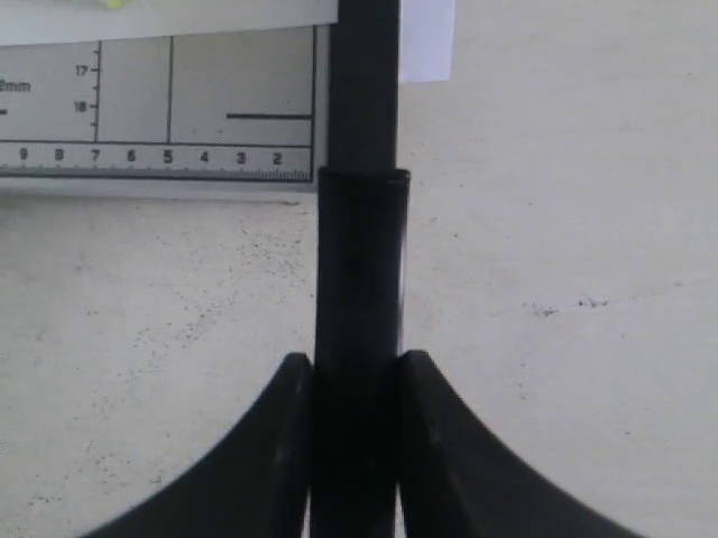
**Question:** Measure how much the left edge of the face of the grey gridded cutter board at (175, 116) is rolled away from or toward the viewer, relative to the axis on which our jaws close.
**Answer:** Away from the viewer by 4°.

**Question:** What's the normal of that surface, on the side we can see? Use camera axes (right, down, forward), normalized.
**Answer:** x=-0.05, y=0.03, z=-1.00

